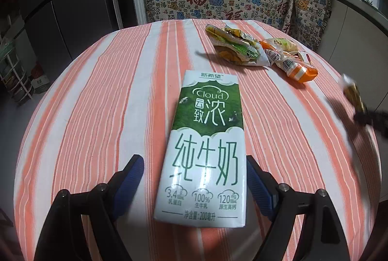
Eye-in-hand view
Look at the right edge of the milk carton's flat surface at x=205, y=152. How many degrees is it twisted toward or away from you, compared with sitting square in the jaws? 1° away from me
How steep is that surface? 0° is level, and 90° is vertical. 2°
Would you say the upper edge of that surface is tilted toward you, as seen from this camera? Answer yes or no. No
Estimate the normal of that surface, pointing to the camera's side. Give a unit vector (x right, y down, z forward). [0.05, -0.52, -0.85]
